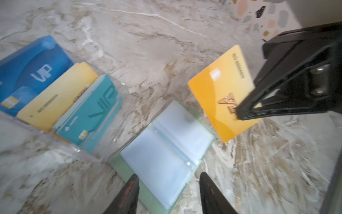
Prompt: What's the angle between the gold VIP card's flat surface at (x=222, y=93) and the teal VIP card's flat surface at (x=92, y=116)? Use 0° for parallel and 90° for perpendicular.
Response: 68 degrees

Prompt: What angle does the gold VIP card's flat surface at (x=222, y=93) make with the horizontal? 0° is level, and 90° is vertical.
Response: 52 degrees

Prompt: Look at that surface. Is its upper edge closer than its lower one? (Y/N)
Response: Y

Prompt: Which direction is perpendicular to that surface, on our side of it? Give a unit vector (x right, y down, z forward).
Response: (0.06, 0.33, -0.94)

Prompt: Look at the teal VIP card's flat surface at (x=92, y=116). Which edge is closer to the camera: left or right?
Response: left

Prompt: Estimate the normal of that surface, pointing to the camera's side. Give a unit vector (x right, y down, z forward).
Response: (0.95, 0.14, -0.29)

